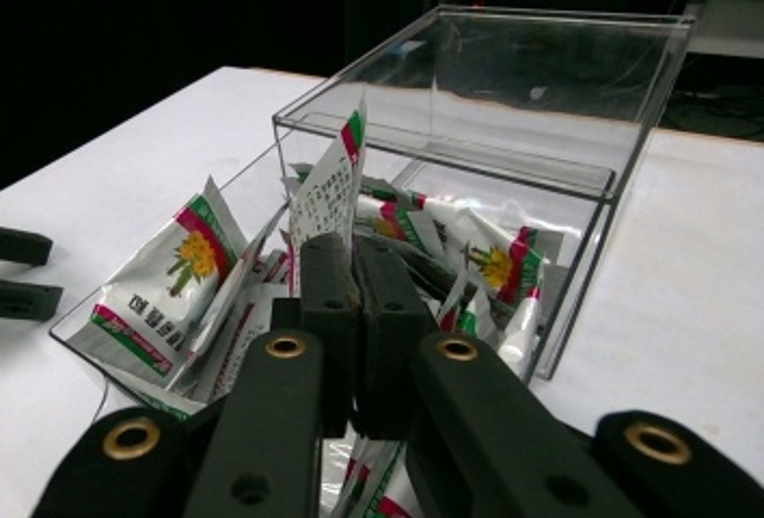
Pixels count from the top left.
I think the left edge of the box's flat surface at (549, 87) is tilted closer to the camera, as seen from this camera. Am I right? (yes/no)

no

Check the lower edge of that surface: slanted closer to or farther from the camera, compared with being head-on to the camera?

farther from the camera

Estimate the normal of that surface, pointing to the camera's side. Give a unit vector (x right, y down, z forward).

x=-0.49, y=0.63, z=-0.61

